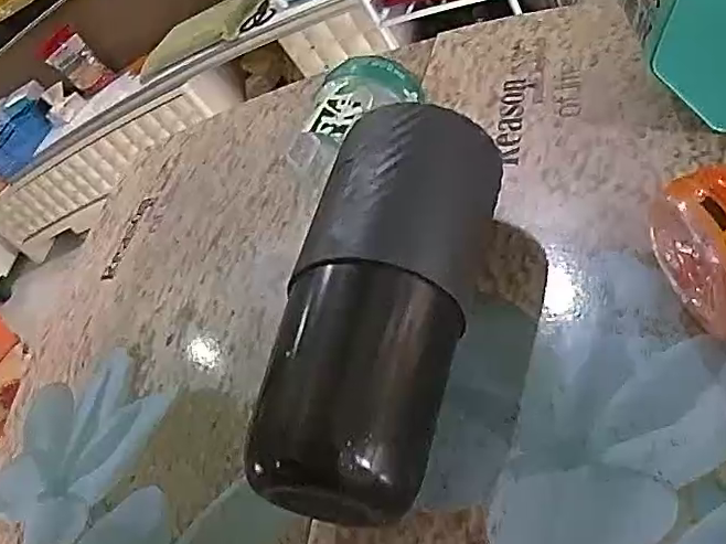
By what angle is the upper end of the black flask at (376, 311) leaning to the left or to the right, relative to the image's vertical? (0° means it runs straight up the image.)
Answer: right by 17°
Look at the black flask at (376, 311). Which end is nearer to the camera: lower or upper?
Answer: lower
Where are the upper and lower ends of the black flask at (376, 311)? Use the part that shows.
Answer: (442, 108) and (319, 519)
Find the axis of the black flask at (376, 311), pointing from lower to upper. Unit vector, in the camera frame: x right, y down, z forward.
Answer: (0.26, -0.85, 0.46)
